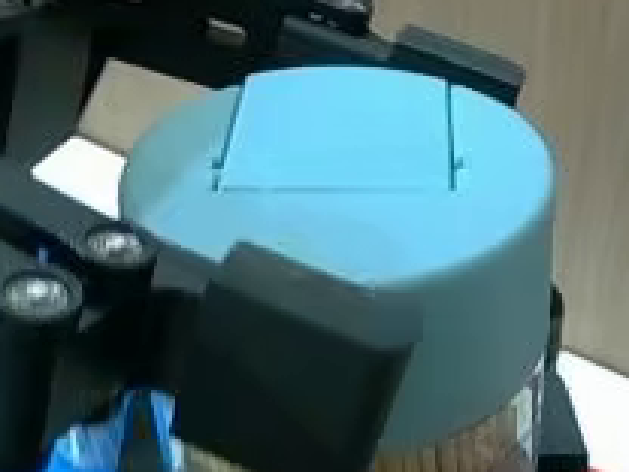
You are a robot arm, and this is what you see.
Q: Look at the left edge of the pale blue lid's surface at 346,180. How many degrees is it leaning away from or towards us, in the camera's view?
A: towards us by 1°
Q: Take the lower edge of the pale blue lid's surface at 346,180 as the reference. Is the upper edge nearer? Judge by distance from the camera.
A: nope
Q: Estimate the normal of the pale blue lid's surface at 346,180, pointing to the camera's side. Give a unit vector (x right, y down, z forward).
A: x=0.00, y=-0.81, z=-0.58
